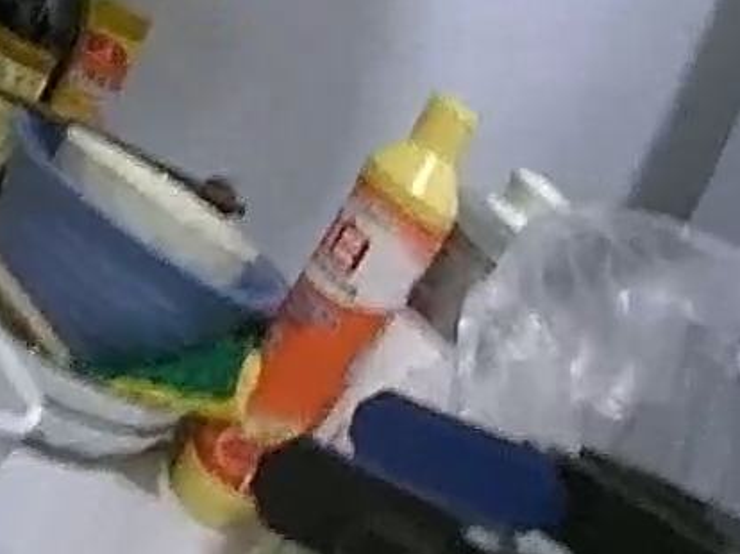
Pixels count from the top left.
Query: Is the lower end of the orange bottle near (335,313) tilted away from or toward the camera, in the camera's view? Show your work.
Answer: Ends: lower (191,511); upper (460,103)
Axis, upper to lower (right, down, forward): x=-0.58, y=0.81, z=0.14
Result: Away
